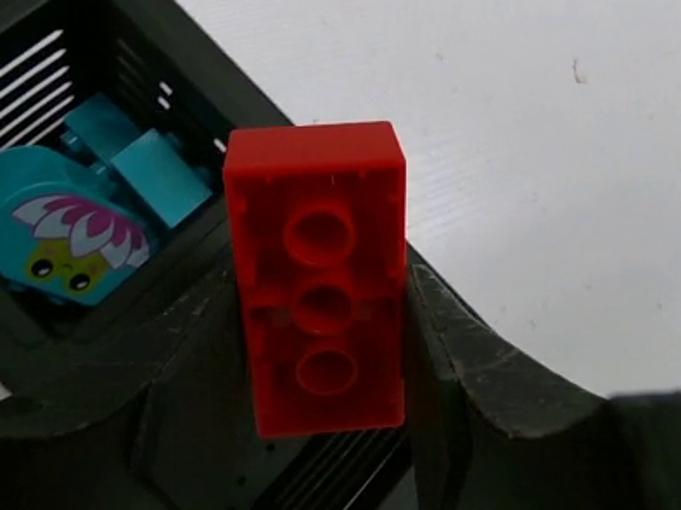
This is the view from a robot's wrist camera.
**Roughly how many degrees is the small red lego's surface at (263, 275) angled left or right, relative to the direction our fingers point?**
right by 4°

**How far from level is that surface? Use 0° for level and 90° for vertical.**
42°

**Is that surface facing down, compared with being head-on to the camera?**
yes

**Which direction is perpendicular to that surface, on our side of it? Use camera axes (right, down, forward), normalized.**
x=0.05, y=0.49, z=-0.87

